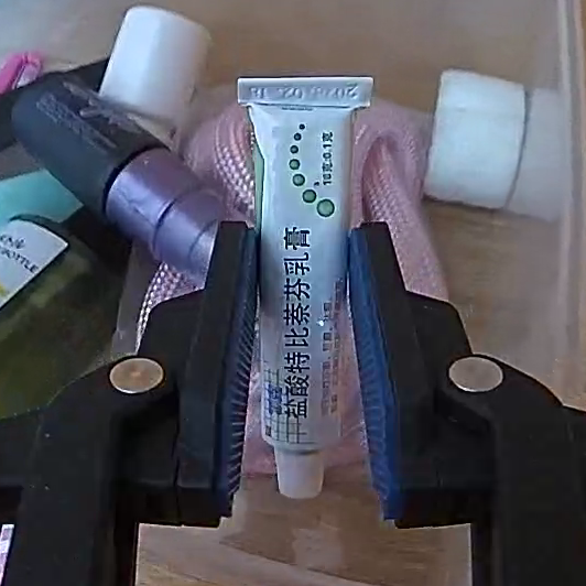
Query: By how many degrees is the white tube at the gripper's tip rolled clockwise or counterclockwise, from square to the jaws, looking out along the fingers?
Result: 0°.
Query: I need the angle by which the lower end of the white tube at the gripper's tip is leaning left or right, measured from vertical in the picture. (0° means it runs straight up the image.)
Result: Left by 1°.
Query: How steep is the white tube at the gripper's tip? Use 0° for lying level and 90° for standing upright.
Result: 49°.
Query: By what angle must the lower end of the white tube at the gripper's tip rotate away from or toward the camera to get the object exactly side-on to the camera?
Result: Turn it toward the camera by 23°.
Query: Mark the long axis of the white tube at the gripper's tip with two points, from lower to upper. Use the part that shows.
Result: (300, 498) and (304, 76)
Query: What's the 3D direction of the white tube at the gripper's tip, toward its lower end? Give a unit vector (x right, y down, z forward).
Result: (-0.01, 0.93, 0.36)
